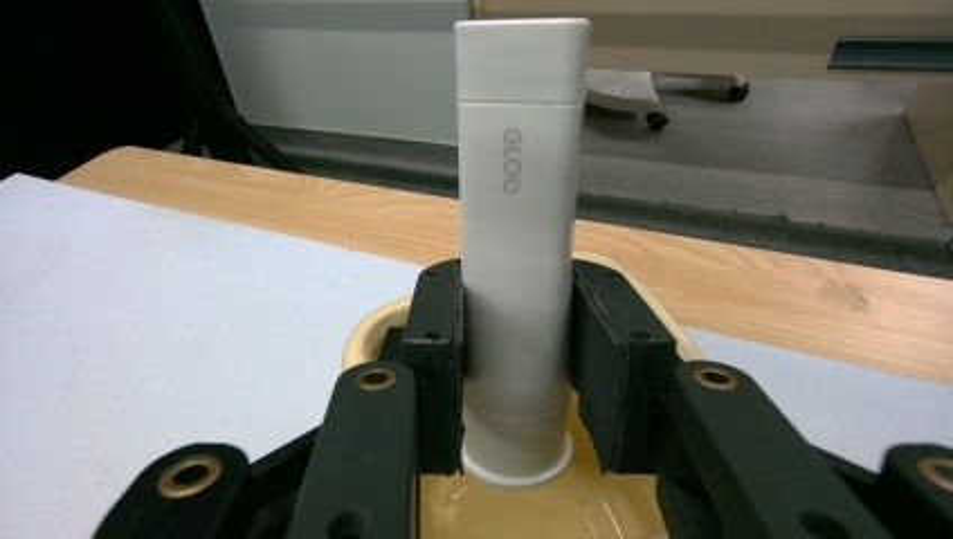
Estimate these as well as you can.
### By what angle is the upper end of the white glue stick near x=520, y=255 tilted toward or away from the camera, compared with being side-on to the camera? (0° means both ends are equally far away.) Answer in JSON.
{"direction": "toward", "degrees": 22}

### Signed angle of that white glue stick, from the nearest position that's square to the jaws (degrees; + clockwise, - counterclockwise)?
-2

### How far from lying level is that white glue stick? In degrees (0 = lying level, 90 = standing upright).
65 degrees

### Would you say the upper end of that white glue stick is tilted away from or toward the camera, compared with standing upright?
away

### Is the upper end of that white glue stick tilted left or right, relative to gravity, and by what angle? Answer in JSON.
{"direction": "right", "degrees": 5}

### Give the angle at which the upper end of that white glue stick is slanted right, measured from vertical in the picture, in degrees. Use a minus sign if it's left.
0

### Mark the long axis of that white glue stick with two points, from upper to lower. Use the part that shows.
x=520, y=19 and x=519, y=486

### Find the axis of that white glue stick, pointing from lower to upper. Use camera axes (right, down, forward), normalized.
x=-0.03, y=-0.94, z=-0.33

